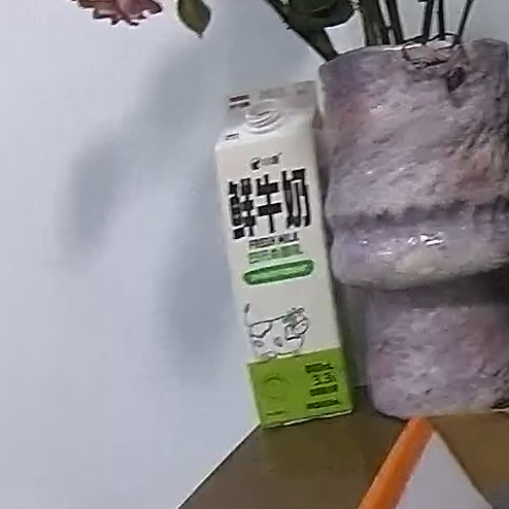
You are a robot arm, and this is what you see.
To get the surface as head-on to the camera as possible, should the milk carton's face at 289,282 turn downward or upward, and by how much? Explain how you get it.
Normal (right, down, forward): (-0.23, 0.13, -0.96)
Result: turn it upward by 10°
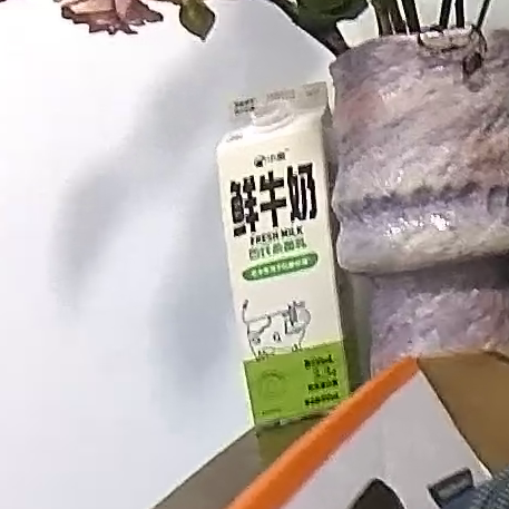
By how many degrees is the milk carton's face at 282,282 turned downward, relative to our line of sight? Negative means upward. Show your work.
Normal (right, down, forward): (-0.25, 0.05, -0.97)
Result: 5
